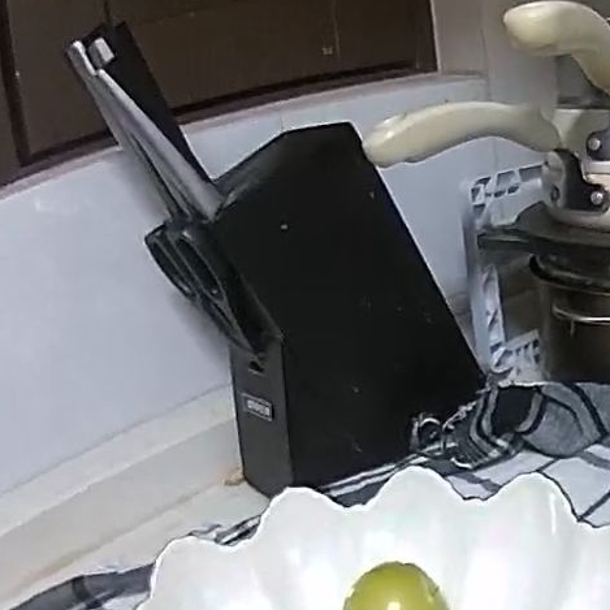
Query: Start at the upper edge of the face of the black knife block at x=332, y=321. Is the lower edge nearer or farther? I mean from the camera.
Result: farther
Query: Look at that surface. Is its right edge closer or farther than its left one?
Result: farther
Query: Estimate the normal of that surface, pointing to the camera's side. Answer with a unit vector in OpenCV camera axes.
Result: x=0.45, y=0.12, z=-0.89
